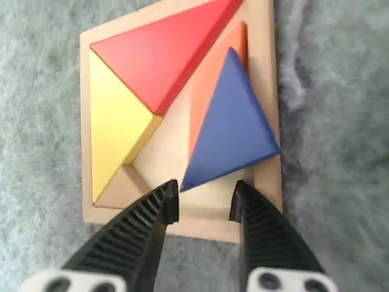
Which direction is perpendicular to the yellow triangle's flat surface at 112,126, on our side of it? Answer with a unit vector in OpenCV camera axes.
x=-0.55, y=0.00, z=-0.84
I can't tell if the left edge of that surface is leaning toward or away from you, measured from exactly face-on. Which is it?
Away
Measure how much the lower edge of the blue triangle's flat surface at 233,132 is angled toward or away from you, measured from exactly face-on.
7° toward
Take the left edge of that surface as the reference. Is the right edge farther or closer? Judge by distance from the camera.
Closer
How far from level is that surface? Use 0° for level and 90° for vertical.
3°
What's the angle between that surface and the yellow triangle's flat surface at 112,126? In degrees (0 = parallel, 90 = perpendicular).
4°
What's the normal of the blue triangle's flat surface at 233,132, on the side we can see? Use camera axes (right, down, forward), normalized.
x=-0.55, y=-0.07, z=-0.83
